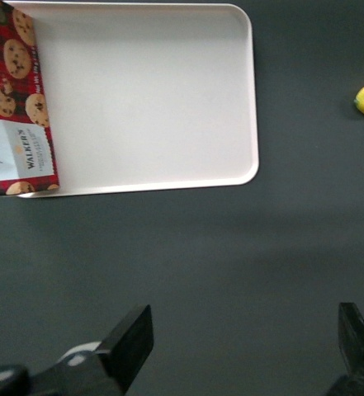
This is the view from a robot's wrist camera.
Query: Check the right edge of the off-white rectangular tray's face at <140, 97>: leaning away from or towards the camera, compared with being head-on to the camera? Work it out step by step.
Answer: Normal (right, down, forward): (-0.12, 0.14, -0.98)
Result: towards
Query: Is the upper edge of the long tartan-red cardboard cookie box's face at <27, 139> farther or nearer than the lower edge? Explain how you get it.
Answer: Normal (right, down, forward): (0.97, -0.10, -0.23)
Result: farther
